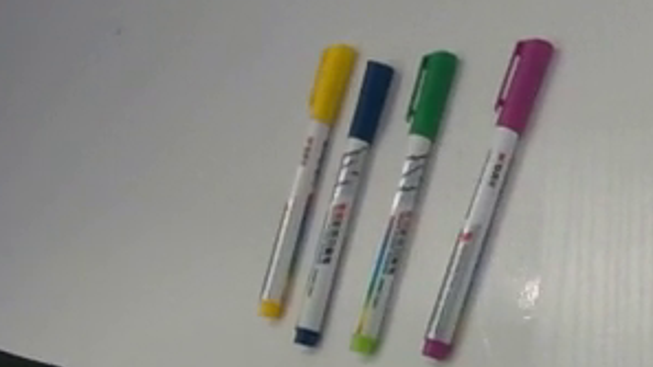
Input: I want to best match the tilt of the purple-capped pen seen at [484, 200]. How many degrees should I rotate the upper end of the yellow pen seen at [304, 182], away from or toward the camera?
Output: turn it 4° toward the camera
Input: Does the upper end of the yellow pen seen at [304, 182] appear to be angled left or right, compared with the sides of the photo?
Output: right
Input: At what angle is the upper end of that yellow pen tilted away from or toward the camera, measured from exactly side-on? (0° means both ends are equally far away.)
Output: 13° away from the camera
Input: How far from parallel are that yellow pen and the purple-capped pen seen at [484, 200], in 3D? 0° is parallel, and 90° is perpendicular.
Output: 6°
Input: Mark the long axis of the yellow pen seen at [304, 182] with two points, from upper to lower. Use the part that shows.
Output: [342, 45] and [267, 317]
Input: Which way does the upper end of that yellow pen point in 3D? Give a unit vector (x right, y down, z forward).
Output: (0.27, -0.94, 0.22)
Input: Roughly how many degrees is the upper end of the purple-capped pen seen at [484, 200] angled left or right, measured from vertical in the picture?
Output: 18° right
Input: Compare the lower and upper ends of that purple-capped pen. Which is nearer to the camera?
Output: the lower end
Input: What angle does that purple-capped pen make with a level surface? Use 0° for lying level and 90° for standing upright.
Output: 1°
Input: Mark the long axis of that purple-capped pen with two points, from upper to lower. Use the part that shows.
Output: [538, 38] and [432, 358]
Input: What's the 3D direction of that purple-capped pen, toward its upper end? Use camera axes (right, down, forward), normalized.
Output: (0.33, -0.93, 0.14)
